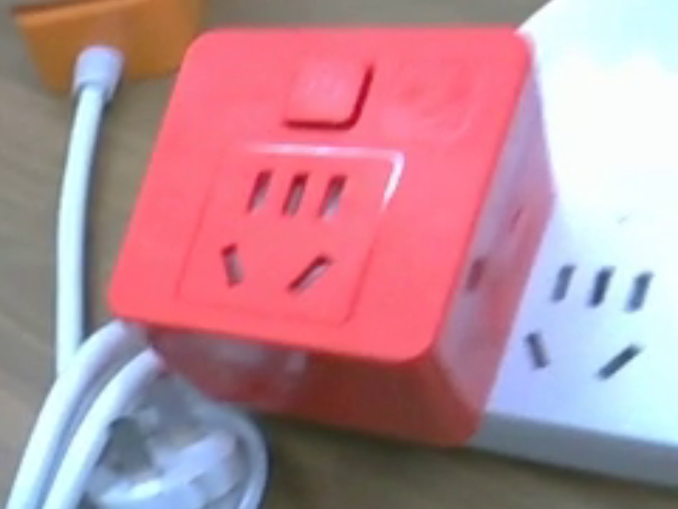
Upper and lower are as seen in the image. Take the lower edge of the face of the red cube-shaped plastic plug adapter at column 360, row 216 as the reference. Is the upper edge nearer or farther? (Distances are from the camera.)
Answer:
farther
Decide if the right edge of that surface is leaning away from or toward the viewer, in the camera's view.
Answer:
toward
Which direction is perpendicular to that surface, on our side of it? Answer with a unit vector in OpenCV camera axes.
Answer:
(-0.21, -0.36, -0.91)
